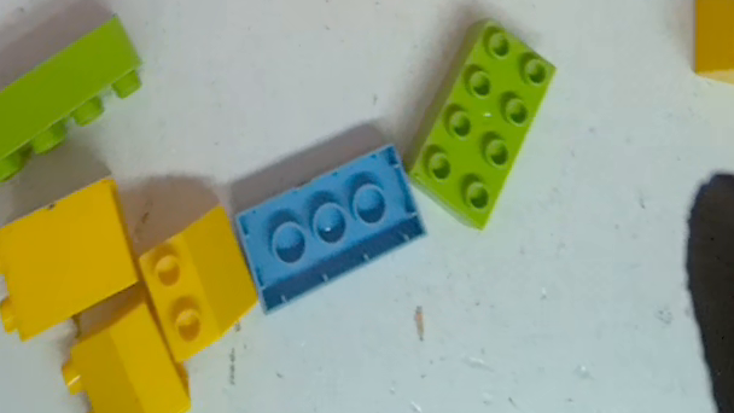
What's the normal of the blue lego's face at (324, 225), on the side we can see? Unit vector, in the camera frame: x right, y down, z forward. x=0.22, y=0.01, z=-0.98
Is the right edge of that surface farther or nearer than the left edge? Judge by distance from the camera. Farther
